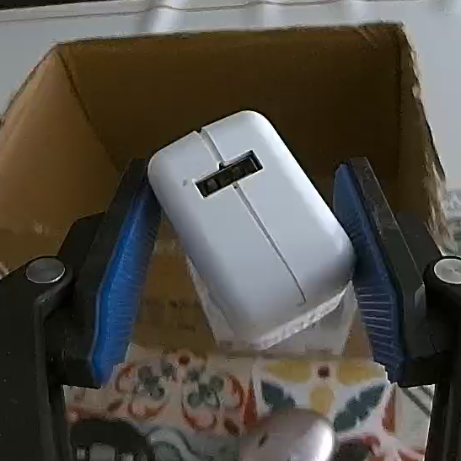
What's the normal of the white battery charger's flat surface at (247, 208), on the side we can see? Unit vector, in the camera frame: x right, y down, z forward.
[-0.13, -0.36, -0.92]
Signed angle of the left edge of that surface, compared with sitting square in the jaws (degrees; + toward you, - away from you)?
-6
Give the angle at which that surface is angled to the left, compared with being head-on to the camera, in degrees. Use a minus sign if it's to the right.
7
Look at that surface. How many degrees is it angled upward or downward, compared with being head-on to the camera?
up by 24°
